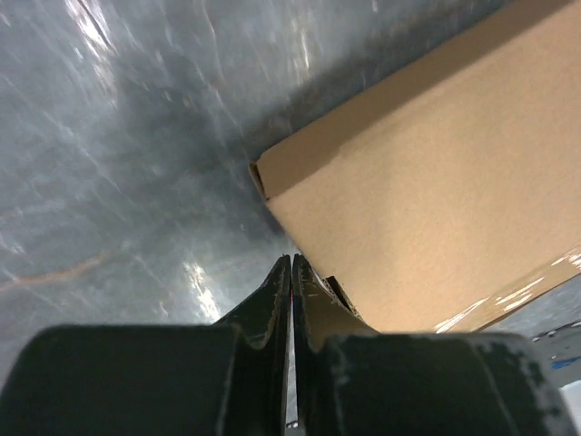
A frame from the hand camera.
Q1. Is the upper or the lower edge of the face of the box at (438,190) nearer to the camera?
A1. upper

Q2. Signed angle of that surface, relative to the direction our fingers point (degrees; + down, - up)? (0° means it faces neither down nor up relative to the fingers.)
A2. -17

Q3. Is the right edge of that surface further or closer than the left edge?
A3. further

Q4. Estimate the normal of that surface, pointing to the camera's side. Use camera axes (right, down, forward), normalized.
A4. (0.22, 0.52, -0.83)

